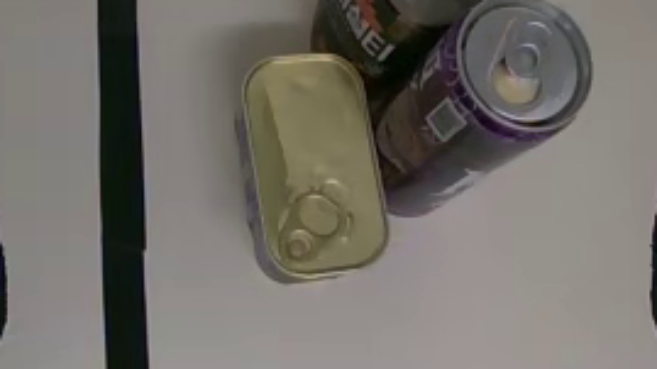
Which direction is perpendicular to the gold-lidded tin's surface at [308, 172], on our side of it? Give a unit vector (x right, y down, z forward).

[0.17, -0.20, -0.96]

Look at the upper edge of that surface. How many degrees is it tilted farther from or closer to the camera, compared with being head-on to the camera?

13 degrees farther from the camera

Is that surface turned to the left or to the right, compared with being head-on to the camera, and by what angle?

9 degrees to the right

